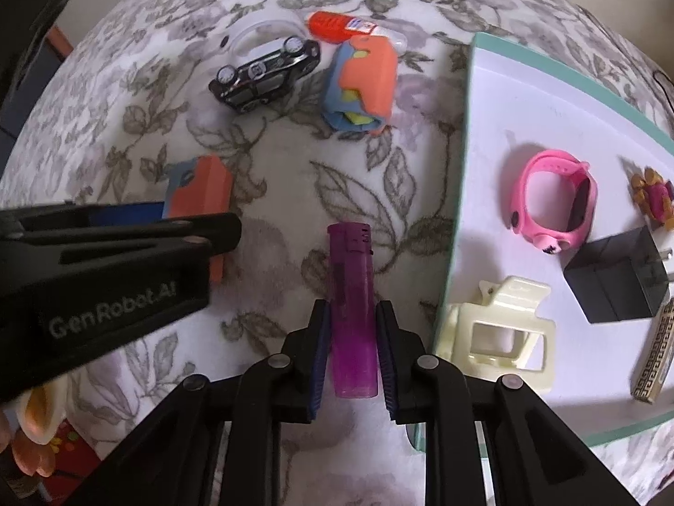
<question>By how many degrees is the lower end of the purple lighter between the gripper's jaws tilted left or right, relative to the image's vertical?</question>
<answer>1° right</answer>
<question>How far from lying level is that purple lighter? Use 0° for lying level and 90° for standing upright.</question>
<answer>6°</answer>
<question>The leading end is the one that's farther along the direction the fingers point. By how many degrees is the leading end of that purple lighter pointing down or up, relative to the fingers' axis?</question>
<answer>66° up</answer>
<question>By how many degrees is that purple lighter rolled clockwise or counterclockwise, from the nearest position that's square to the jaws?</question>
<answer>1° counterclockwise</answer>
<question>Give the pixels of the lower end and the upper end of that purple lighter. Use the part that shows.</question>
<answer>(355, 398) and (352, 222)</answer>
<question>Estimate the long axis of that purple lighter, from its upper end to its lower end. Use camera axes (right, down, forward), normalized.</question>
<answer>[0.01, 1.00, -0.09]</answer>
